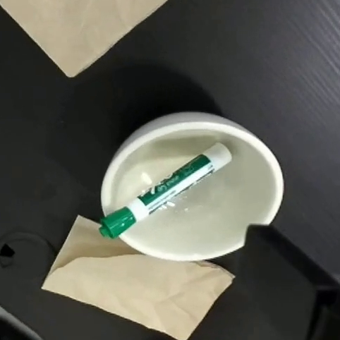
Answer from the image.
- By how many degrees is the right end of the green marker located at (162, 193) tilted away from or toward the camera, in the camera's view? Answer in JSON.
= {"direction": "away", "degrees": 18}
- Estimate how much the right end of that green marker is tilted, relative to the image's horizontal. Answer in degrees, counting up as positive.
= 34
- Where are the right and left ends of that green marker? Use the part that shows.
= (227, 148) and (101, 234)
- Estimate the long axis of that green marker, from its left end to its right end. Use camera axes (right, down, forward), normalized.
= x=0.77, y=-0.54, z=0.34
